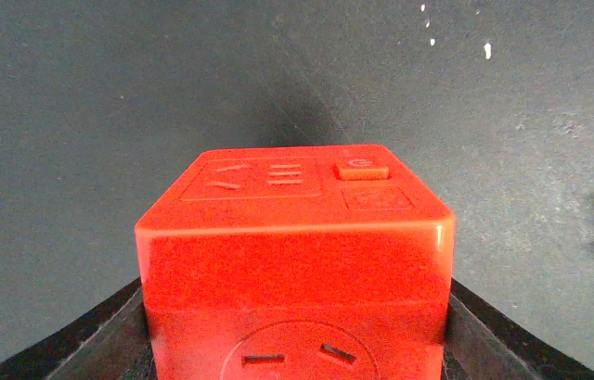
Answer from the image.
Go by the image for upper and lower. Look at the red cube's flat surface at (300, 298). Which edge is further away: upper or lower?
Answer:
Lower.
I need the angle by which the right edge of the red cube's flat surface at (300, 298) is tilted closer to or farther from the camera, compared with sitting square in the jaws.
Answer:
1 degree farther.
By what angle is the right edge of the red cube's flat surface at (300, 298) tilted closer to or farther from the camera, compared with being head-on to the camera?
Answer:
0 degrees.
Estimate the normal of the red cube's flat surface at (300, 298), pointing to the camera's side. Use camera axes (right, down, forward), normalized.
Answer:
[0.00, 0.31, -0.95]
